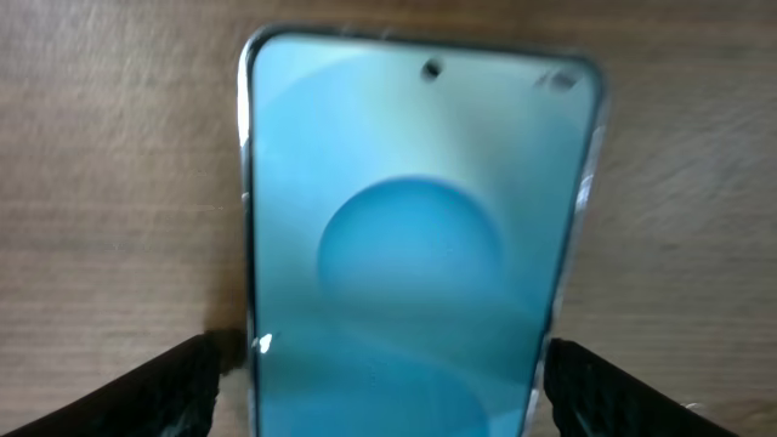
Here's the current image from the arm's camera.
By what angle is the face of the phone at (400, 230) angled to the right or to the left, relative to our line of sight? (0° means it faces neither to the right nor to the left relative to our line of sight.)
to the right by 6°

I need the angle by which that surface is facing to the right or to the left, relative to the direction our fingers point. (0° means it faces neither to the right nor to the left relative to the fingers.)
to the right by 4°

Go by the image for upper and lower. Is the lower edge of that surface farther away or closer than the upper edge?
farther away

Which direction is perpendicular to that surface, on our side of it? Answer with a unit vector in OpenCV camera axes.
x=0.07, y=0.25, z=-0.97

